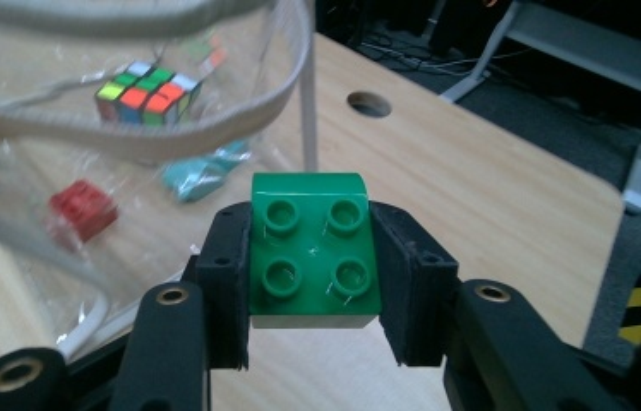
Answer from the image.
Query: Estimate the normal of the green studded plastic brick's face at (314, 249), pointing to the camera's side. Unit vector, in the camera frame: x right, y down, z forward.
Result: (0.11, -0.41, -0.91)
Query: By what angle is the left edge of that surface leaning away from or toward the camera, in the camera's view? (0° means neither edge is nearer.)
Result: Toward by 6 deg
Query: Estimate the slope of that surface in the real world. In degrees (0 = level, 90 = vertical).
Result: 18 deg
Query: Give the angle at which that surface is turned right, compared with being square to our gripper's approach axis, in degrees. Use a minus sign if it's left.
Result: 0
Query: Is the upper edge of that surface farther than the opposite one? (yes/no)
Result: Yes
